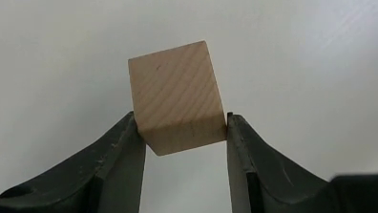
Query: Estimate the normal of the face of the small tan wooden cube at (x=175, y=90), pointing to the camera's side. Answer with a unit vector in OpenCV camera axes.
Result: x=-0.14, y=-0.38, z=-0.91
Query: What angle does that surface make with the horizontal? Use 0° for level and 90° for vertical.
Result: 43 degrees
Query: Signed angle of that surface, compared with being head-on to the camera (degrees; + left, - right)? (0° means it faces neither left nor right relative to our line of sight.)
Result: 11
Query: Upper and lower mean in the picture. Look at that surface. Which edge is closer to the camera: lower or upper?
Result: the lower edge
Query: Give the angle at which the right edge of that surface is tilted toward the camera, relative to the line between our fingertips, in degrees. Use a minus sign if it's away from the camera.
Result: 6
